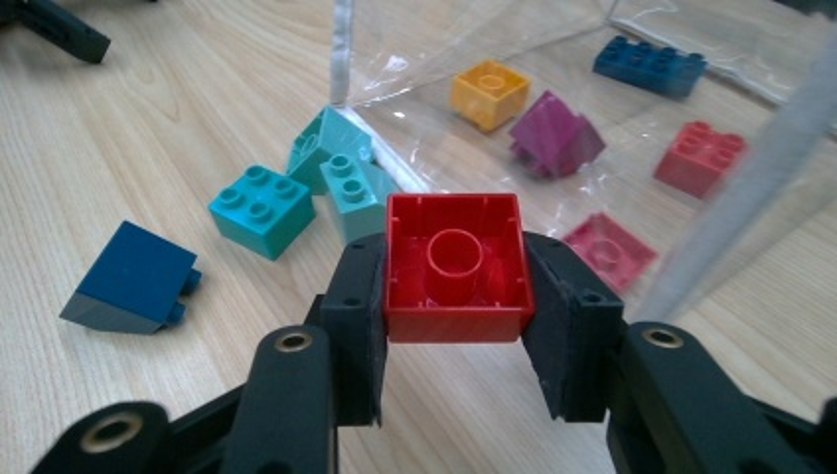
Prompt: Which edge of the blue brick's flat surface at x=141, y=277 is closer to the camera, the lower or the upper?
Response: the lower edge

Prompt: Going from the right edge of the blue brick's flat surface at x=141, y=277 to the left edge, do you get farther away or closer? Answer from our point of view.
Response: closer

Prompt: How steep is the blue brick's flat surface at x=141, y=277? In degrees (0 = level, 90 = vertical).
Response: 42 degrees

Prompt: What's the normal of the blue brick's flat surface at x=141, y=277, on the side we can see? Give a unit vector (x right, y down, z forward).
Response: (0.69, -0.40, -0.61)

